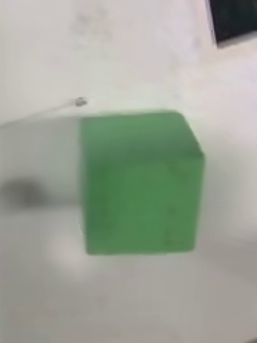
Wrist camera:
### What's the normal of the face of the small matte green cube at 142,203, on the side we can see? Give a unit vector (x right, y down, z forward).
(0.10, 0.49, -0.87)

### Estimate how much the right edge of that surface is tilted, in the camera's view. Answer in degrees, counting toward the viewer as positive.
-8

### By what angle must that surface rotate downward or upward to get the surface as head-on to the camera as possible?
Turn it upward by 33°.

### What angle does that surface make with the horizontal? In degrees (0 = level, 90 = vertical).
2°.

